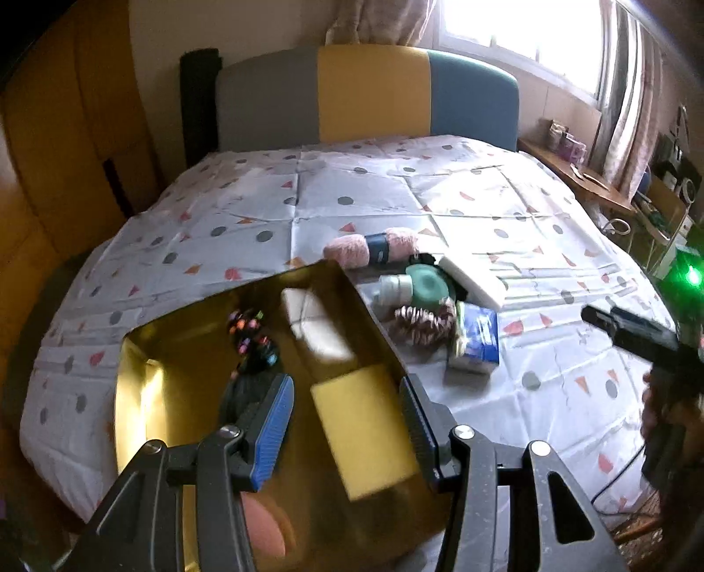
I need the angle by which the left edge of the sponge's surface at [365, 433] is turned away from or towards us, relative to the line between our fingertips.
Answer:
2 degrees away
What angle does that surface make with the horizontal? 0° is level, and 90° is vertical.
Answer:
2 degrees
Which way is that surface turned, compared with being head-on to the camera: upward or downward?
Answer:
Up
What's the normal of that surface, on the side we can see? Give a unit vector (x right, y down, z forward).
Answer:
x=0.00, y=-0.66, z=-0.75
